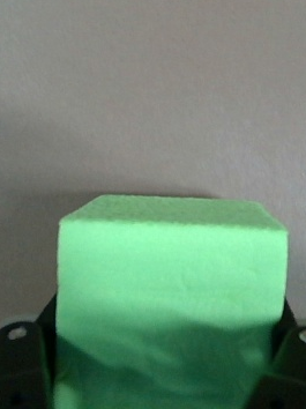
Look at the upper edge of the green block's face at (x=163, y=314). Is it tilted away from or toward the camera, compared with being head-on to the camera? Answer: Toward the camera
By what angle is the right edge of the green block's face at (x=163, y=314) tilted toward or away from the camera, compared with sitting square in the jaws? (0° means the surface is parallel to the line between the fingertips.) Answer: 4 degrees away from the camera
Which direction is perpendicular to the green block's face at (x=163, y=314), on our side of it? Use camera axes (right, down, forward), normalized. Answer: [-0.04, 0.15, -0.99]
